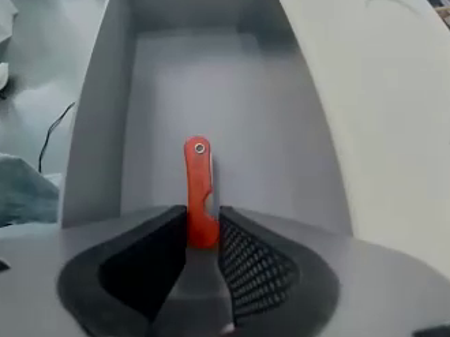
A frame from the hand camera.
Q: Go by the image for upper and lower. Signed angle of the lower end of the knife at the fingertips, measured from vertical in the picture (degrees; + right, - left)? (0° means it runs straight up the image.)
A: 2
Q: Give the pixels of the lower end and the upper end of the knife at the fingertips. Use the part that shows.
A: x=202, y=249 and x=197, y=136
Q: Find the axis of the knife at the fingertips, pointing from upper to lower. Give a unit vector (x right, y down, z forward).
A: [0.08, 0.99, -0.15]
